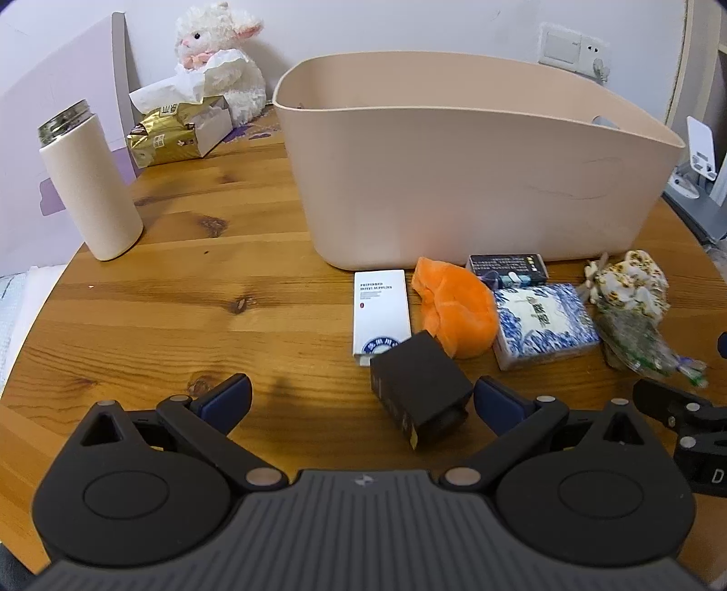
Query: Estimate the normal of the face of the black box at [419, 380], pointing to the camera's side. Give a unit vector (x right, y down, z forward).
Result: x=-0.06, y=-0.64, z=-0.76
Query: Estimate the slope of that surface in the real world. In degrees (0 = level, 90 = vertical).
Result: 1 degree
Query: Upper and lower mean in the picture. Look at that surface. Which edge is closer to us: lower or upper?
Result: the lower edge
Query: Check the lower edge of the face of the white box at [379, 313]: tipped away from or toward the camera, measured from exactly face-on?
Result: toward the camera
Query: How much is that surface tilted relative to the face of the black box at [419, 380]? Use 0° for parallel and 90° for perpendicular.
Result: 1 degree
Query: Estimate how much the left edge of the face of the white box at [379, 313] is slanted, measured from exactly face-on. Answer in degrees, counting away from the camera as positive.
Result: 2
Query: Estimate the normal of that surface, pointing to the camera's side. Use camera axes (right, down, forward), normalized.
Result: x=-0.06, y=-0.65, z=-0.76
